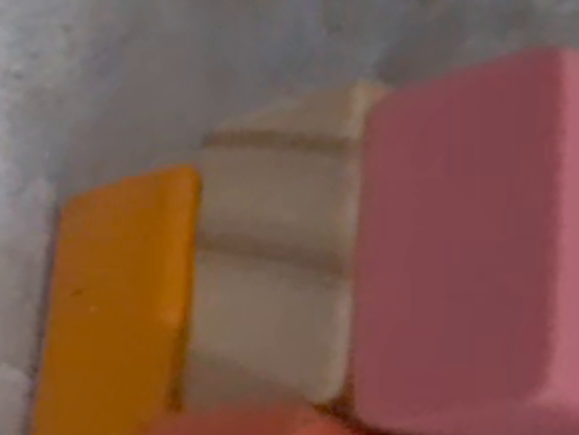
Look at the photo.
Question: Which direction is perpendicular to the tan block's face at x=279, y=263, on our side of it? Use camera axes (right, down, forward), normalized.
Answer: (-0.54, -0.30, -0.79)

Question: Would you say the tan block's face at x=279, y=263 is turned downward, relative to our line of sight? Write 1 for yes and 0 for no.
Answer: 0

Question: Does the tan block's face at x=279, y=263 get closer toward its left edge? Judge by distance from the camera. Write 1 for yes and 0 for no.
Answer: 0

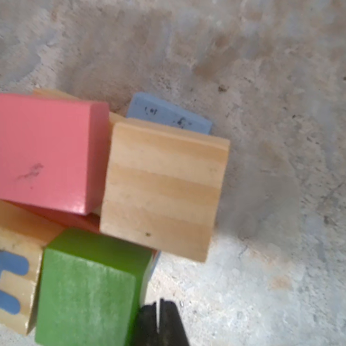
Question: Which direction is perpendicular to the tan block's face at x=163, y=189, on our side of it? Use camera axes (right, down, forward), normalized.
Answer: (-0.18, 0.20, -0.96)

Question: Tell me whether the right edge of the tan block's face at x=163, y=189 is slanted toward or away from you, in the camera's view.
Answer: toward me

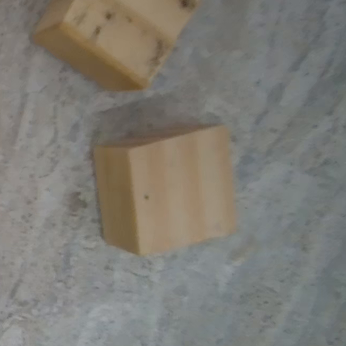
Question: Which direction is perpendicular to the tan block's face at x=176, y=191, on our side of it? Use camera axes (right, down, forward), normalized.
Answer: (0.71, 0.13, -0.70)

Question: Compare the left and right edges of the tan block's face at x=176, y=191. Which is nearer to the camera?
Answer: the left edge

